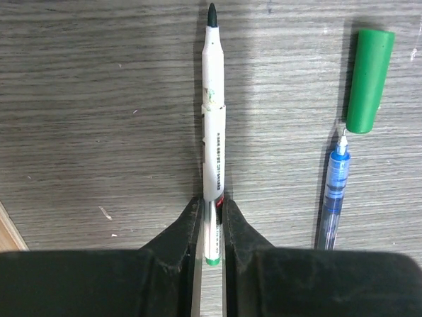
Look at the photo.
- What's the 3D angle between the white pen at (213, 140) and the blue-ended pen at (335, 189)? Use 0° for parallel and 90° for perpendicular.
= 7 degrees
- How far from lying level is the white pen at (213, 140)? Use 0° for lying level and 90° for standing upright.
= 3 degrees
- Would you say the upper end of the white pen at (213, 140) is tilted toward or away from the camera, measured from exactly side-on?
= toward
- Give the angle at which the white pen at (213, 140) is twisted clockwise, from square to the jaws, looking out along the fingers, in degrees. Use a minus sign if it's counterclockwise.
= 0
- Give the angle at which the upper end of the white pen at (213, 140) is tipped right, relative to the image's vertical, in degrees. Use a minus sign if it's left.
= 0
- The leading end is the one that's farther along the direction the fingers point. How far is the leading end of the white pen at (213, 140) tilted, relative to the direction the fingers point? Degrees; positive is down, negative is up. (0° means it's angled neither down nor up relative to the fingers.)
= -72
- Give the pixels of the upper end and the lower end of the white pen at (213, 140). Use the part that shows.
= (213, 3) and (212, 264)
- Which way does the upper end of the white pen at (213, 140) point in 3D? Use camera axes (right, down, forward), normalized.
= x=0.00, y=-0.87, z=-0.50
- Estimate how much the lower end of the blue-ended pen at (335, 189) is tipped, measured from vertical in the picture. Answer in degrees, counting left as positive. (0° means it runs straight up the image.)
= 9
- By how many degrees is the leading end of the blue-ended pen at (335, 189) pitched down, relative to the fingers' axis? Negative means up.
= -74
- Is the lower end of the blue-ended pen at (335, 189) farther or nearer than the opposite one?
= farther
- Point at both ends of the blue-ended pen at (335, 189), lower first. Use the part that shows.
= (325, 250) and (345, 128)
